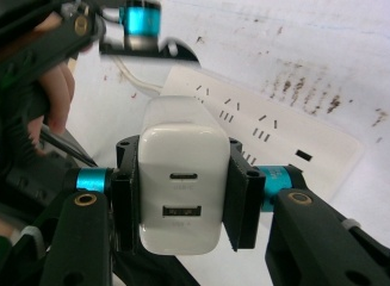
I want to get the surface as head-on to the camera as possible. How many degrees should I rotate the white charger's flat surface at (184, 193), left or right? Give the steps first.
Normal (right, down, forward): (0.17, 0.32, -0.93)
Result: Turn it 8 degrees left
